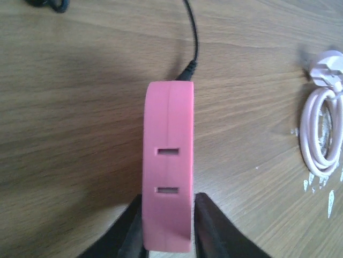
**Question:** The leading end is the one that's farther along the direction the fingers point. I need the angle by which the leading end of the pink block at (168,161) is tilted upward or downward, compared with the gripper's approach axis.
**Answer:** up by 61°

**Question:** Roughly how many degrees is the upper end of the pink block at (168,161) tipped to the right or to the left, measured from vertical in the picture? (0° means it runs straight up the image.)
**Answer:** right by 2°

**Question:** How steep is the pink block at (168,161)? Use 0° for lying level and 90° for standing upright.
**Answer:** 2°

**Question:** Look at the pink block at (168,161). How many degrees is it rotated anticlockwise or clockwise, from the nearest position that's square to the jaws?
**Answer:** clockwise by 3°

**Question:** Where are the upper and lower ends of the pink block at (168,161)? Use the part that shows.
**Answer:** (171,80) and (165,251)

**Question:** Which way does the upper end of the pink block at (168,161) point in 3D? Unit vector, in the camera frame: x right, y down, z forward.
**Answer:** x=0.03, y=-1.00, z=0.07

